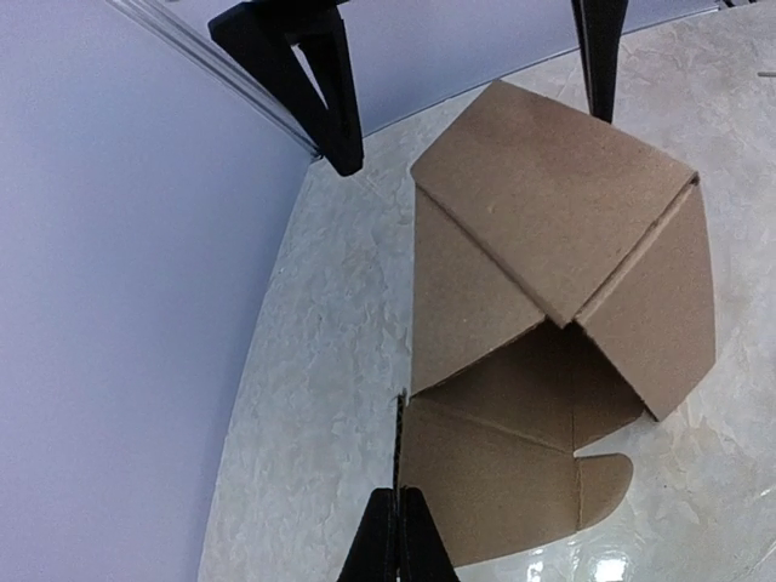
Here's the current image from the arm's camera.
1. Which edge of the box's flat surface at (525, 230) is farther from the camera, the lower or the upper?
upper
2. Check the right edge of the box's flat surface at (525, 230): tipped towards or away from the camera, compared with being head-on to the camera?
towards
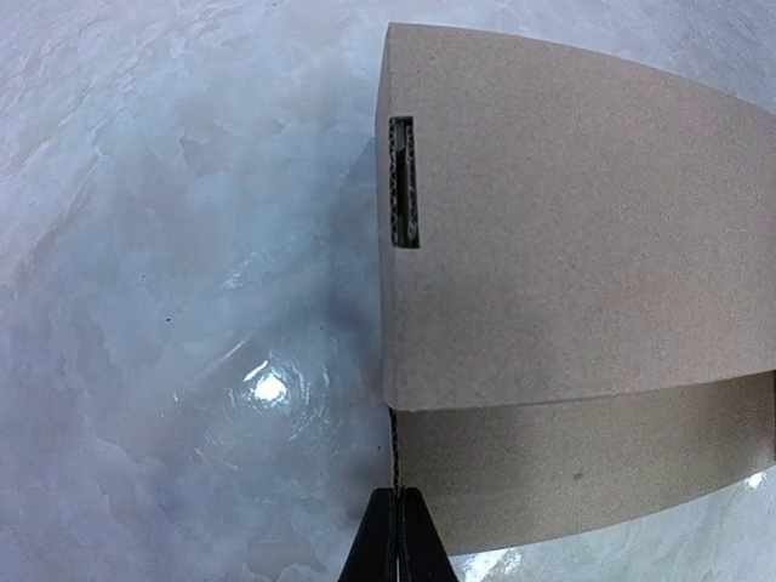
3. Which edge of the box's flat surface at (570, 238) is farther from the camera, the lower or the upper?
upper
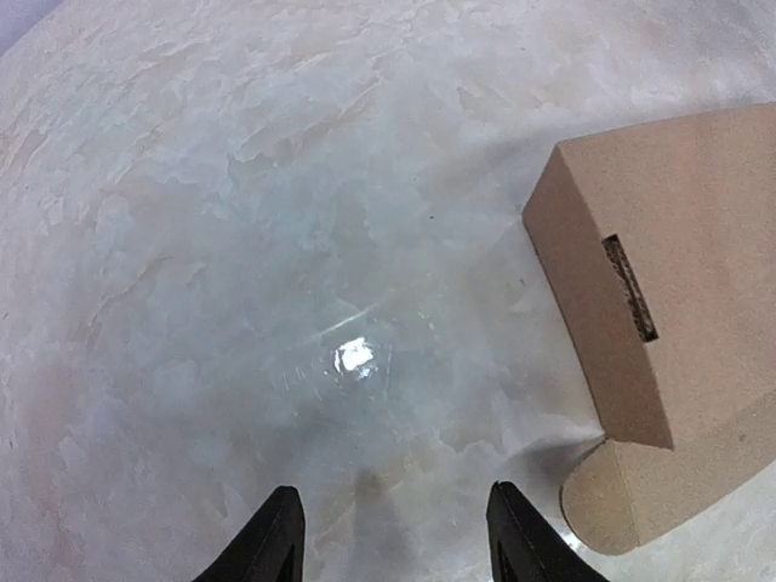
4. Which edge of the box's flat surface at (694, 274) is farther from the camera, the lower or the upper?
upper
